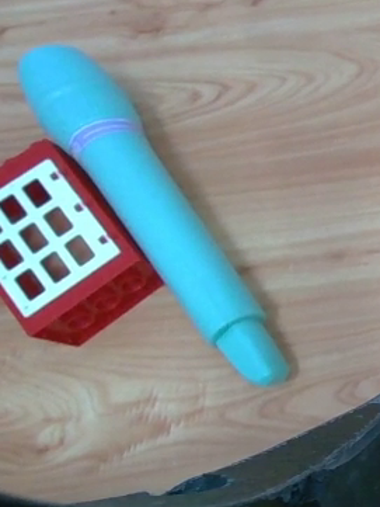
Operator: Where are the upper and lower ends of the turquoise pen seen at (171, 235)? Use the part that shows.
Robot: (39, 47) and (274, 386)
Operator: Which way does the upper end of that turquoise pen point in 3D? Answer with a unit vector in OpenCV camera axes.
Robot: [-0.43, -0.76, 0.49]
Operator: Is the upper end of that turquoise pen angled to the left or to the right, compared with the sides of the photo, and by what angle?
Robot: Left by 35 deg.
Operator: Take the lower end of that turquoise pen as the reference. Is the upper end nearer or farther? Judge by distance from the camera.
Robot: Farther.
